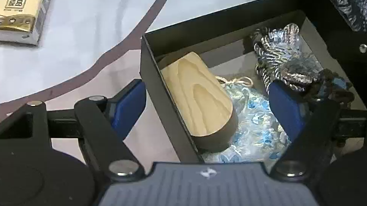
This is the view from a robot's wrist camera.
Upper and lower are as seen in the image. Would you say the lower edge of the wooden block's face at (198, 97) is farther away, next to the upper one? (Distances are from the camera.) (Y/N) N
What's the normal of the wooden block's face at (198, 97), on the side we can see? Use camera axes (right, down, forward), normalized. (-0.31, -0.50, -0.81)
